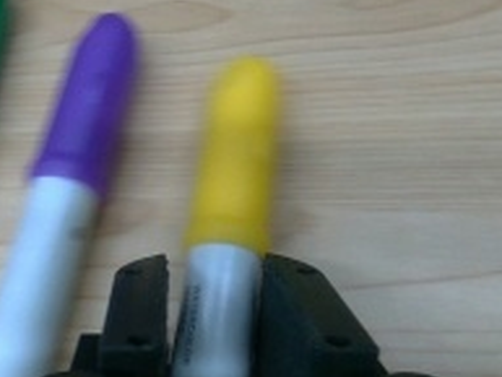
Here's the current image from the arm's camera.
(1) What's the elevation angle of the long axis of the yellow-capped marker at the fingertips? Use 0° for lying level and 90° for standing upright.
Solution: 0 deg
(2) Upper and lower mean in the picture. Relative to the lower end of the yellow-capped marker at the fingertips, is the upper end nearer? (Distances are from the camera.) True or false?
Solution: false
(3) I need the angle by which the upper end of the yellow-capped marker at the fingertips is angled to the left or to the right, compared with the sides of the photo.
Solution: to the right by 8 deg
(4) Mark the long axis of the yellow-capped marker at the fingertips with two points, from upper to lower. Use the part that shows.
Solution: (251, 57) and (225, 250)
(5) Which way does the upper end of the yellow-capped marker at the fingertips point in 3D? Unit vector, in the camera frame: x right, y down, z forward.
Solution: (0.10, -0.86, 0.50)
